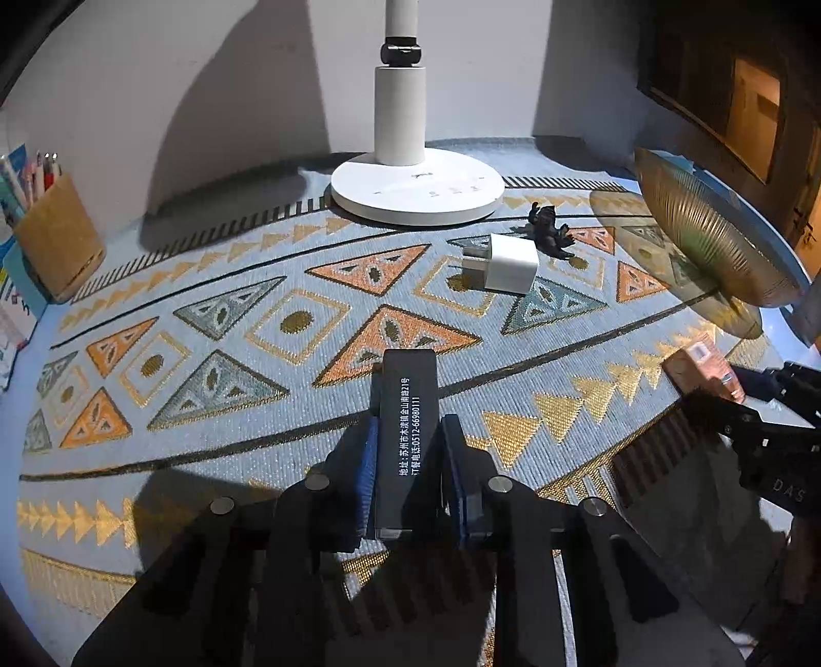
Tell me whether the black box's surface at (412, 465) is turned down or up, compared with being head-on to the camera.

Up.

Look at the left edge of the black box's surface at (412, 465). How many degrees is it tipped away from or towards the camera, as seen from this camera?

Towards by 2 degrees.

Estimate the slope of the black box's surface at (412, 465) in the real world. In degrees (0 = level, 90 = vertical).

3 degrees.

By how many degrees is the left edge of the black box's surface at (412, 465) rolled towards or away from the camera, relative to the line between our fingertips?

0 degrees.

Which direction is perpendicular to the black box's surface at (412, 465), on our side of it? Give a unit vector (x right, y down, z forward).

x=0.02, y=-0.66, z=-0.75

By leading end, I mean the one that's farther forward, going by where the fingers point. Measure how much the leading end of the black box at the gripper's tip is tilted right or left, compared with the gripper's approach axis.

Right by 1 degree.

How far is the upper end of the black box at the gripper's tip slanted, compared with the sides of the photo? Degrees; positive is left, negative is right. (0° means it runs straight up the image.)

0

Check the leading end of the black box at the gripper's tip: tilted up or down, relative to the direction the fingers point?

Up.

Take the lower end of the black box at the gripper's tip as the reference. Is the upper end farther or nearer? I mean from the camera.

Farther.

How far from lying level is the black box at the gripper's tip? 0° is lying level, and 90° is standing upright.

3 degrees.

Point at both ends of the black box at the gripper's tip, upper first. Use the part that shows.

(409, 349) and (408, 540)

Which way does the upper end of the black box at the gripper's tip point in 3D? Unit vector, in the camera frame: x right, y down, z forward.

x=0.00, y=-0.74, z=0.67

